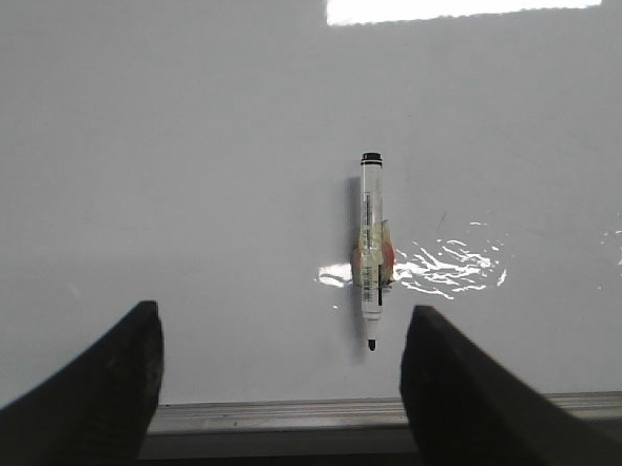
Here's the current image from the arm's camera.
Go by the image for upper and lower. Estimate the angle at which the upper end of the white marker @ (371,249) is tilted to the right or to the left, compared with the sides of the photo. 0°
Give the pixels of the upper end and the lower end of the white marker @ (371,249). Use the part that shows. (372,153) and (370,350)
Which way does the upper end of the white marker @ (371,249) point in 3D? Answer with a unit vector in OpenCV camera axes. [0.02, -1.00, 0.02]
